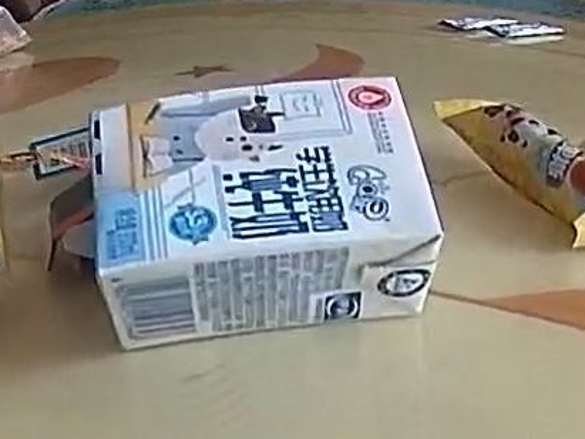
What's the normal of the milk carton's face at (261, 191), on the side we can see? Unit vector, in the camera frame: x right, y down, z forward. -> x=0.02, y=-0.62, z=-0.78
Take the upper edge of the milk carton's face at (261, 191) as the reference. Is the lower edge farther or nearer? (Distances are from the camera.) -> nearer
